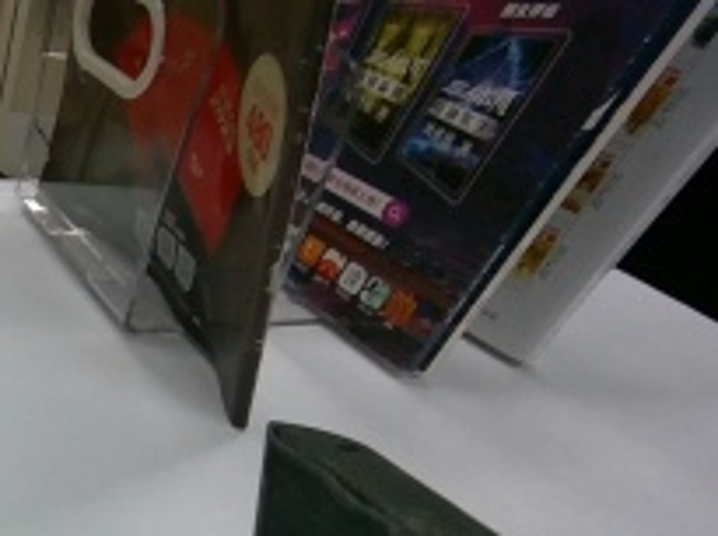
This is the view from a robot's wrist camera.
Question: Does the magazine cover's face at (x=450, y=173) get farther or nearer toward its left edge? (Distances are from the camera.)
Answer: Farther

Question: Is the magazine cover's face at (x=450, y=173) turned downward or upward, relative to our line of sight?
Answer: Upward

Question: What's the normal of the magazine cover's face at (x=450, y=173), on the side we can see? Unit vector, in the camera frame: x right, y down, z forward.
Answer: [-0.55, -0.09, -0.83]

